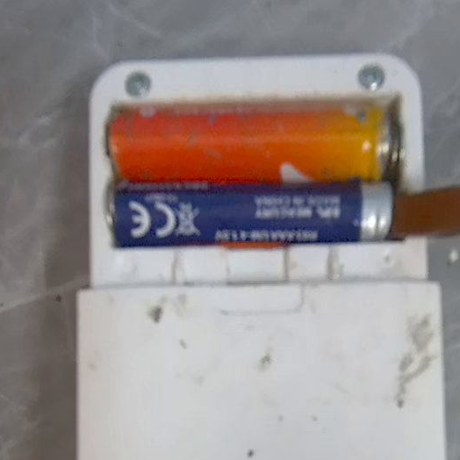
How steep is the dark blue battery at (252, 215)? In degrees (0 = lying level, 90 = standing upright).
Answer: 5°
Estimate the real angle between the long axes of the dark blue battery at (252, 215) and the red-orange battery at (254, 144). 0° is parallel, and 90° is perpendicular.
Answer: 1°
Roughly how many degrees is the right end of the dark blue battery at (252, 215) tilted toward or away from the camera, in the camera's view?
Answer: 4° toward
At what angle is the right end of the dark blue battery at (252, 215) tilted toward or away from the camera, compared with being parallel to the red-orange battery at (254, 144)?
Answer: 1° toward
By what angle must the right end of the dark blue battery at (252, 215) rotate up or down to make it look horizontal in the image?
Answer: turn it 1° down
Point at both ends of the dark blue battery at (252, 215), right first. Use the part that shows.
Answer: (390, 213) and (112, 216)
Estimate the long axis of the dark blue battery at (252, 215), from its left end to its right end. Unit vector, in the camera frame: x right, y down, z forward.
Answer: [0.99, -0.02, -0.10]
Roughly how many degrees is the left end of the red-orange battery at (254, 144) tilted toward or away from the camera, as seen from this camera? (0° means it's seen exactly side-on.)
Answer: 3° away
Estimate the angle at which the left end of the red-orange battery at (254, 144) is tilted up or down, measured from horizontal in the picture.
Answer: 1° down
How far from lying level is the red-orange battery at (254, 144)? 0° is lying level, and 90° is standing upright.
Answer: 6°
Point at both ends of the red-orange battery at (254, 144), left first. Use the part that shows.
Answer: (107, 146) and (400, 143)
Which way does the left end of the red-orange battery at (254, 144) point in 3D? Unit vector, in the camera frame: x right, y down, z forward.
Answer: [-1.00, 0.02, 0.09]
